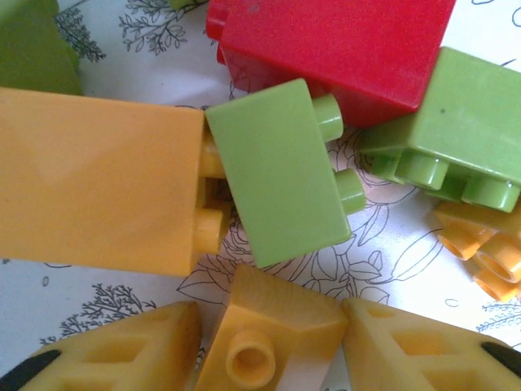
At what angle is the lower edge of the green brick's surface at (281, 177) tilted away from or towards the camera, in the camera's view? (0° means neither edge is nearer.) 2 degrees away
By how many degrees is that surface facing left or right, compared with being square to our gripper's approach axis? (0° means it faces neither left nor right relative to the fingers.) 1 degree right
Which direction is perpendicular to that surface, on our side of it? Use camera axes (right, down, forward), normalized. (0.00, 0.09, -1.00)
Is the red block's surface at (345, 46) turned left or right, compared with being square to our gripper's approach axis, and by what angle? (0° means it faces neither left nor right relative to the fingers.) 1 degree right
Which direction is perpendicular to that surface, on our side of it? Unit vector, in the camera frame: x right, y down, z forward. (-0.01, 0.11, -0.99)
